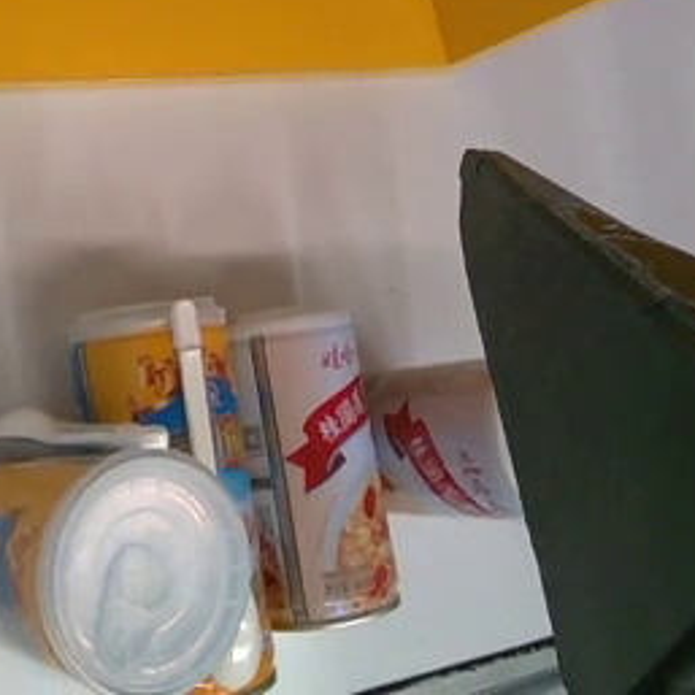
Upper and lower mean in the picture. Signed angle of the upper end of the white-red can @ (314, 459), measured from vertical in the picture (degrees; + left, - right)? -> 9
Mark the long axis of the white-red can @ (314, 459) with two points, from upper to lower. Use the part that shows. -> (291, 309) and (339, 625)
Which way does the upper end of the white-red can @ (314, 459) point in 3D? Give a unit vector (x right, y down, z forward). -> x=-0.15, y=-0.99, z=0.00
